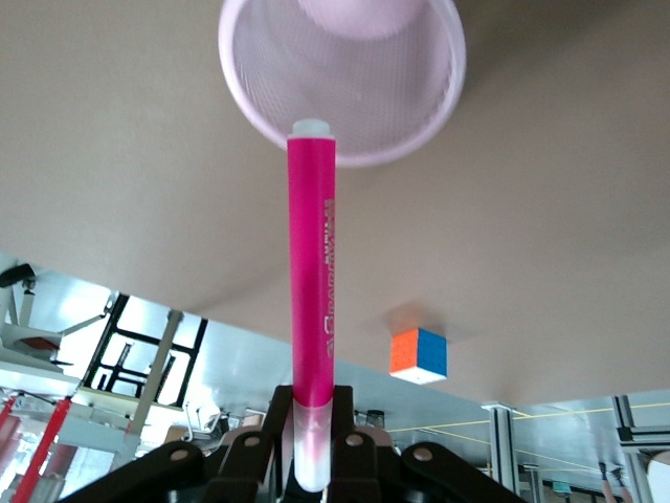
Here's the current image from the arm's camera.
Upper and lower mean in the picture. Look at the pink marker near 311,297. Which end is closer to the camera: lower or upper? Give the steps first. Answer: Ends: upper 311,119; lower 312,491
Axis, lower to upper (right, down, forward): [0.02, -0.96, -0.29]
Result: Upper
